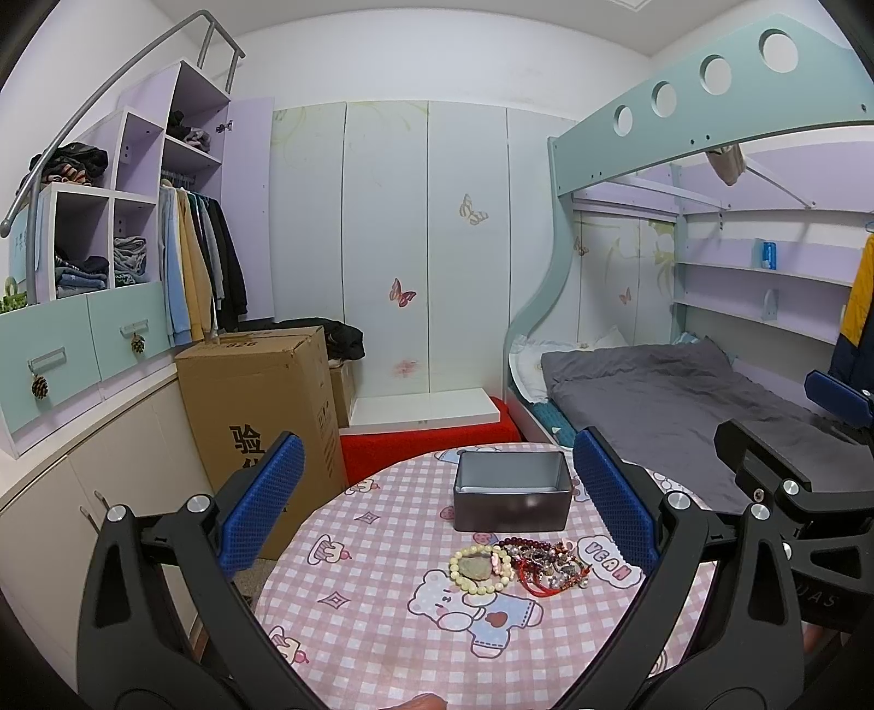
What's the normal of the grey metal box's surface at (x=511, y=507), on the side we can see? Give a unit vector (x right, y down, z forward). x=-0.16, y=0.27, z=-0.95
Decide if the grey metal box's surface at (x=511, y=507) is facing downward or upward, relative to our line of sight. downward
